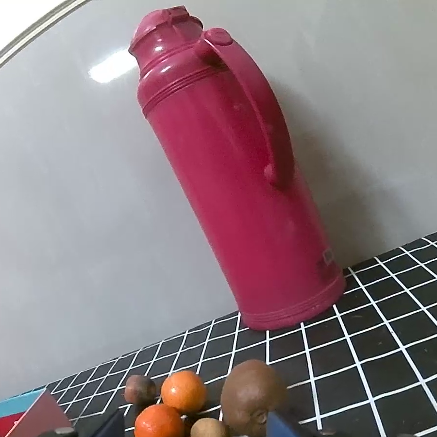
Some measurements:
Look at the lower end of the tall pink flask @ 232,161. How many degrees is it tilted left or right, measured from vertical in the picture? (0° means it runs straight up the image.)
25 degrees right
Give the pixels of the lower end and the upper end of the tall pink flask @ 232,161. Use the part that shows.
298,322 and 153,11
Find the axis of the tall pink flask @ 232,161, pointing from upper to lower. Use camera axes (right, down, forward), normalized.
[0.40, 0.91, 0.09]
